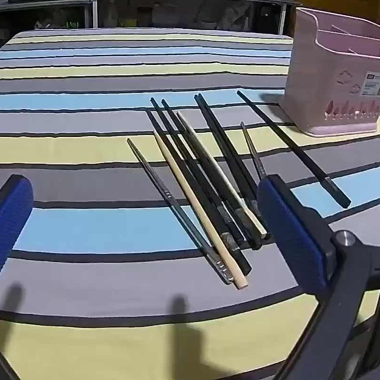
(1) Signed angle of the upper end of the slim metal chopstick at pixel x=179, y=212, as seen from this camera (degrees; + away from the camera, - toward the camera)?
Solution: 34
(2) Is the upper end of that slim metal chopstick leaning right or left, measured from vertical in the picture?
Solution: left
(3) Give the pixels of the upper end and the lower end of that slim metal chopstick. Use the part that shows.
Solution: x=127, y=139 and x=231, y=282
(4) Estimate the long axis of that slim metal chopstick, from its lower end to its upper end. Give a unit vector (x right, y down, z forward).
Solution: (-0.52, -0.66, 0.54)
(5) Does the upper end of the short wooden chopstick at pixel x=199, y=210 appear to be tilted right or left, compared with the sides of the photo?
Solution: left
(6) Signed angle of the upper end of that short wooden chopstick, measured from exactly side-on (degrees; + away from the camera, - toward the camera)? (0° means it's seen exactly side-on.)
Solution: 36
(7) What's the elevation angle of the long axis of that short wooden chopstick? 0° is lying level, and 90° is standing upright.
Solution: 0 degrees
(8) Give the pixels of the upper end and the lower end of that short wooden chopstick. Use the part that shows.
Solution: x=154, y=131 and x=244, y=287
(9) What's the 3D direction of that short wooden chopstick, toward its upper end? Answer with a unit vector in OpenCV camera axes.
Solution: (-0.40, -0.69, 0.60)
